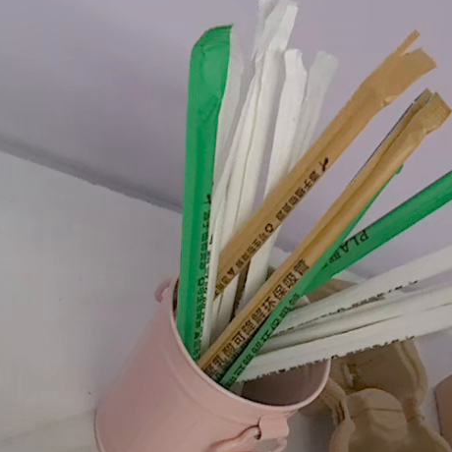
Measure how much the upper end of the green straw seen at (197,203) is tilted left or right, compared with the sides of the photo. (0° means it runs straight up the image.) 4 degrees right
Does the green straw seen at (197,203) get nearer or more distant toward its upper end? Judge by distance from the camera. Nearer
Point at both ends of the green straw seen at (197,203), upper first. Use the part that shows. (209,24) and (187,356)
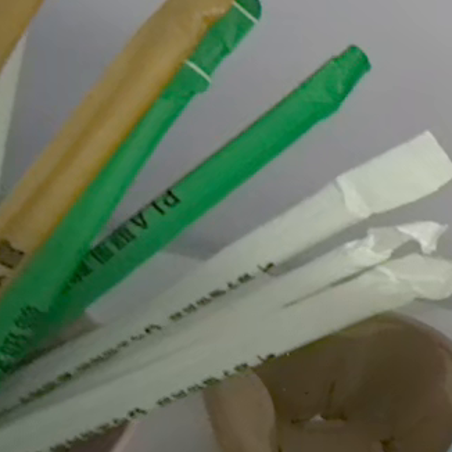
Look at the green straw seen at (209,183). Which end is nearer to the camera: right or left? Right
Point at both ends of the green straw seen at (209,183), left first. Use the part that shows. (27,330) and (367,57)
